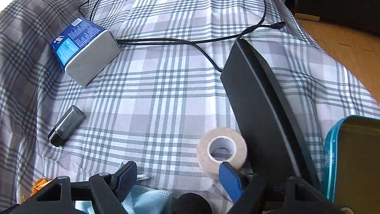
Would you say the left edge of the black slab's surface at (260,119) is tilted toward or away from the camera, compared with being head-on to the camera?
Away.

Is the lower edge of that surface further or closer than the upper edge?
Further.

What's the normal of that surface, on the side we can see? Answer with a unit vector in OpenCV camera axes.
[-0.96, 0.11, -0.26]

